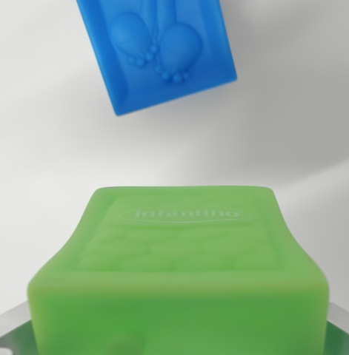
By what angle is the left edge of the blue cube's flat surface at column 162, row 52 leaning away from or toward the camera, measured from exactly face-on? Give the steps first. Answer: Normal (right, down, forward): x=-0.03, y=0.29, z=-0.96
Result: away from the camera by 3 degrees
